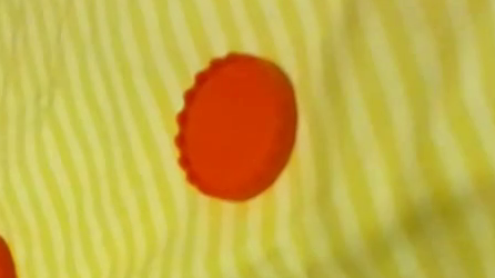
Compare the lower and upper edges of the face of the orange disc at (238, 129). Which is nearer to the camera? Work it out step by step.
Normal (right, down, forward): (-0.62, -0.14, -0.77)
Result: Lower
